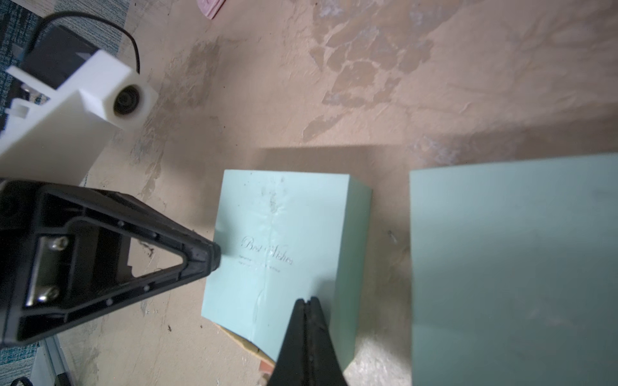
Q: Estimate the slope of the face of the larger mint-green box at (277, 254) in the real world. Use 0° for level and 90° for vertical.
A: 1 deg
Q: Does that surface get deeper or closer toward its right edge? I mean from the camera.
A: Closer
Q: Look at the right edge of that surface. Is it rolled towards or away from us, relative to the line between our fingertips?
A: Towards
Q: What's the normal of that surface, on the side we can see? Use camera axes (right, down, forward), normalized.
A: x=-0.52, y=-0.17, z=-0.83
